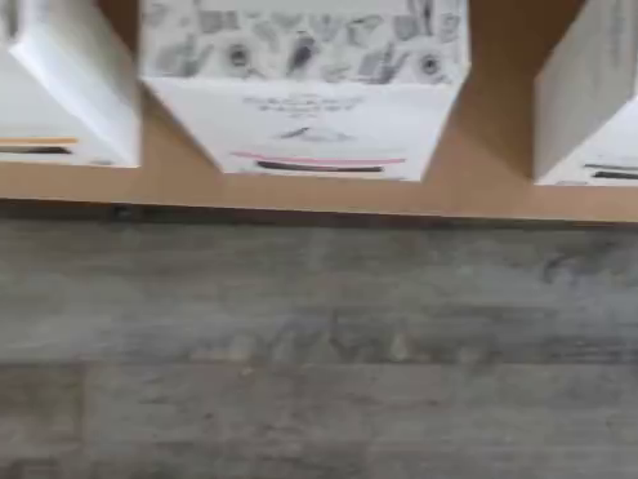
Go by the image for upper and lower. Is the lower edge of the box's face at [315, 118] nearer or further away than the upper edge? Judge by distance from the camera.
further away
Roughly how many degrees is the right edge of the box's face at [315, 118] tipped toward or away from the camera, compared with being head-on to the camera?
3° toward
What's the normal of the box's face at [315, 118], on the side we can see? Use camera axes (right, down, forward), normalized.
[-0.01, 0.99, -0.14]
